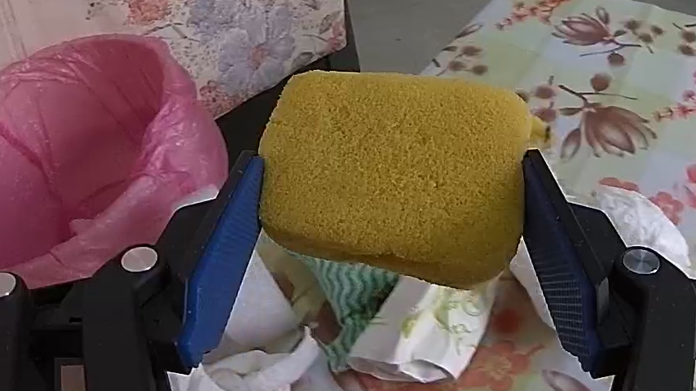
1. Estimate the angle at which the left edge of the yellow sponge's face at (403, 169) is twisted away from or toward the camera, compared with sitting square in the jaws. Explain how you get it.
Normal (right, down, forward): [-0.13, -0.35, -0.93]
Line between the fingertips: [1.00, 0.01, -0.08]
Result: 3° away.
